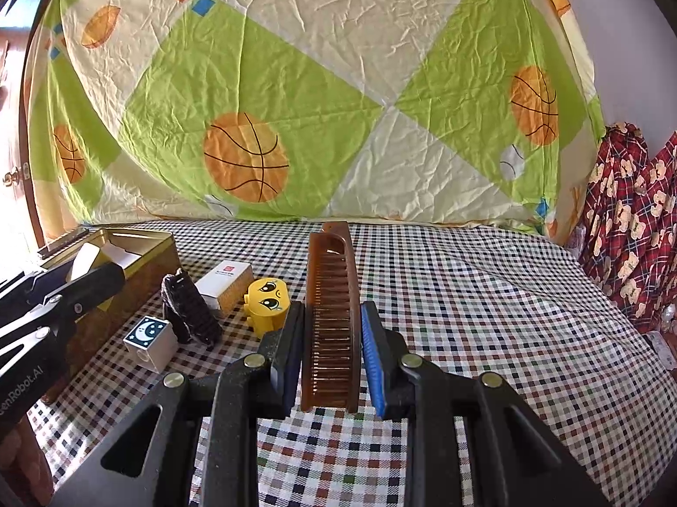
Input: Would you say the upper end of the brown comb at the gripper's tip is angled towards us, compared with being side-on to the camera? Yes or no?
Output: no
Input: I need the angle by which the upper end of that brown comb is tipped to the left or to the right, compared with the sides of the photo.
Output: 1° left
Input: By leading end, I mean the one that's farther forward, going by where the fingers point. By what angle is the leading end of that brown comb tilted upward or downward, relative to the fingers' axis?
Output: 39° up
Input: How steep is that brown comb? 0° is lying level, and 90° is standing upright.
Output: 30°
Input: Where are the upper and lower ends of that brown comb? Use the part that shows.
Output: <331, 222> and <334, 413>
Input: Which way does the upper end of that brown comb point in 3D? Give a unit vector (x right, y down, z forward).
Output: [-0.03, -0.84, 0.54]
